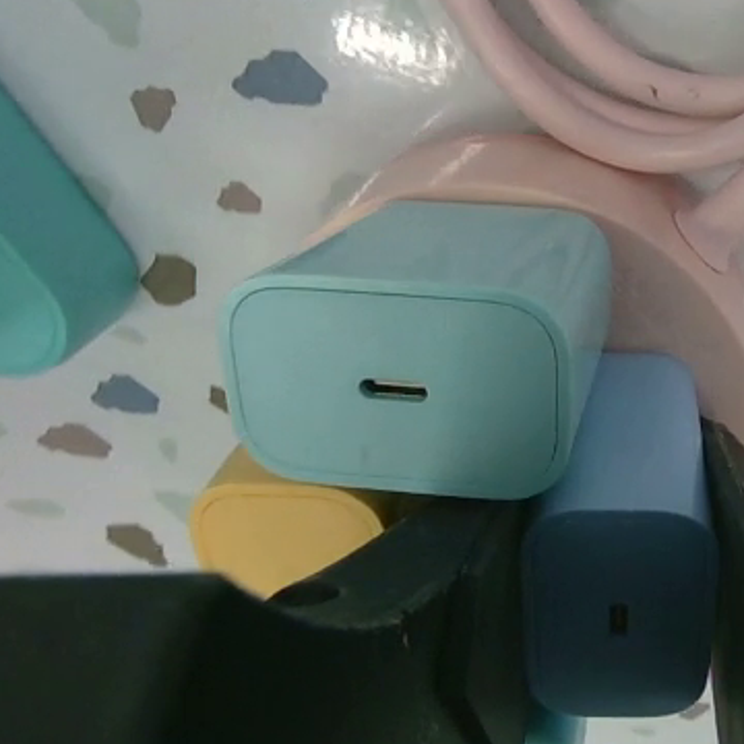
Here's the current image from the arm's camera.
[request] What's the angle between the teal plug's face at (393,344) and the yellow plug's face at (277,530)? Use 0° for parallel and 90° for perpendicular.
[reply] 6°
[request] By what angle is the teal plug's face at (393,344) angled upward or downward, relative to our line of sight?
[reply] 22° downward
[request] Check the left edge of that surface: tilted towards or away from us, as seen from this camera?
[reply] away from us
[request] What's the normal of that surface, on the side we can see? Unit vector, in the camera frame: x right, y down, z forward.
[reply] x=-0.29, y=0.40, z=-0.87
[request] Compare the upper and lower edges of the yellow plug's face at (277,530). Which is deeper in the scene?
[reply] the lower edge
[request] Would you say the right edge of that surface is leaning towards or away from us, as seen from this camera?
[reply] towards us
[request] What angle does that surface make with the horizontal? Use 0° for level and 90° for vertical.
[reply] 6°
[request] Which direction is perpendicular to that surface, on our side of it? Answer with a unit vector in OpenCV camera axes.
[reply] x=-0.36, y=0.45, z=-0.82
